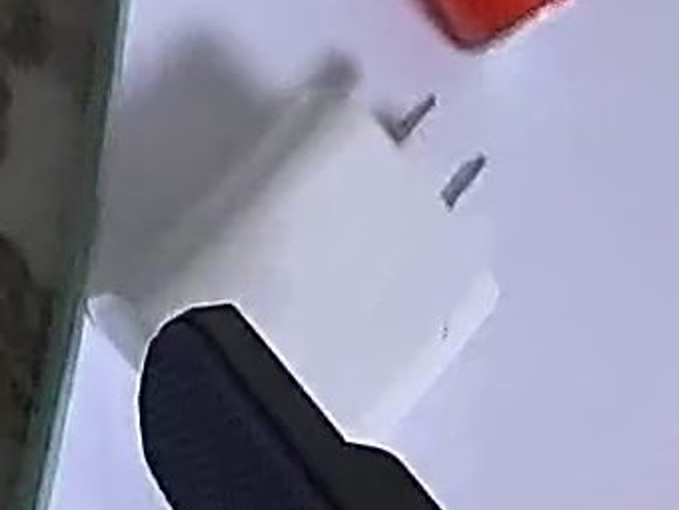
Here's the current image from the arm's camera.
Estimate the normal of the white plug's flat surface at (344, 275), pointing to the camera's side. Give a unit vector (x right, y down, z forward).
(0.43, -0.11, -0.90)
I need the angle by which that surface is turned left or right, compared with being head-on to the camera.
right by 26 deg
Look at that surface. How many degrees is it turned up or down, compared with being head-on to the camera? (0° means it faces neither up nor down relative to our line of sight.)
up by 6 deg
